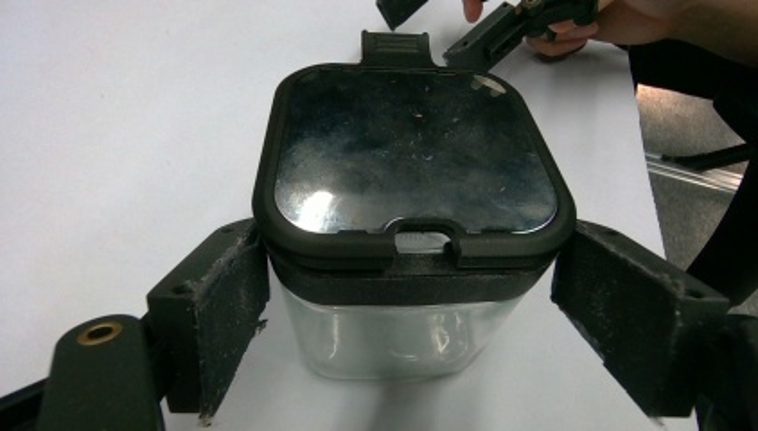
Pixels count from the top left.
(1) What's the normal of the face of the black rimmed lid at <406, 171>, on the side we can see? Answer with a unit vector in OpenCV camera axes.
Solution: (0.05, -0.60, -0.80)
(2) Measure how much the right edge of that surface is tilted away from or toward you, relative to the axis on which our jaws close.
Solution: away by 3°
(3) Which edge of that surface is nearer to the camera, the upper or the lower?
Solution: lower
